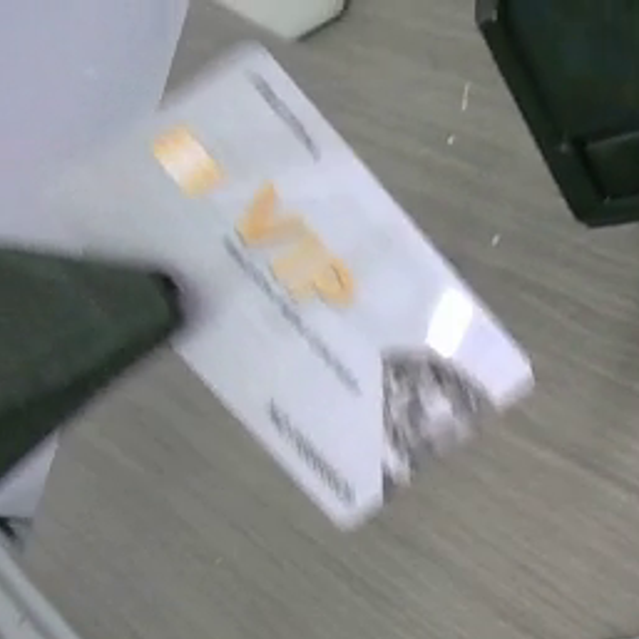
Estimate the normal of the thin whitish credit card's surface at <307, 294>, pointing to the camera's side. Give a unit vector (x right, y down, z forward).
x=-0.37, y=-0.11, z=-0.92
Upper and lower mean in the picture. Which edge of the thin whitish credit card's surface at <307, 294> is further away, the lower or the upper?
The upper edge.
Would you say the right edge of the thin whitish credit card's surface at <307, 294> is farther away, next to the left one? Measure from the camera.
No.
